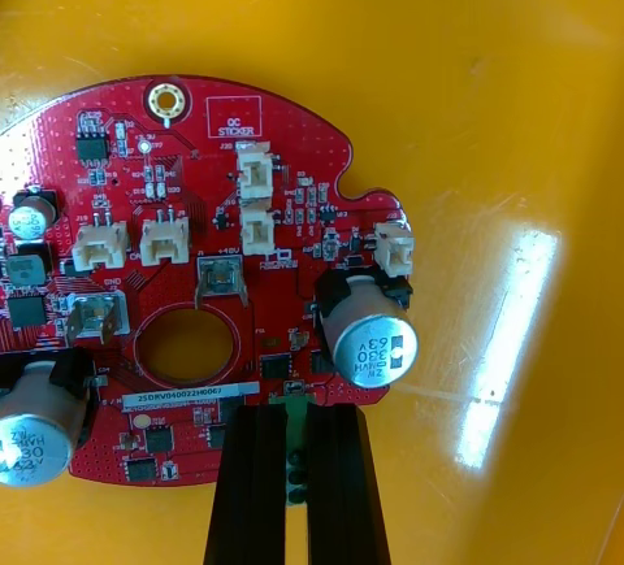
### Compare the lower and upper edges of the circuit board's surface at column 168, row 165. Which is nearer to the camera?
Upper

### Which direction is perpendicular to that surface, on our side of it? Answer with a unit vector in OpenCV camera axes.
x=0.21, y=0.43, z=-0.88

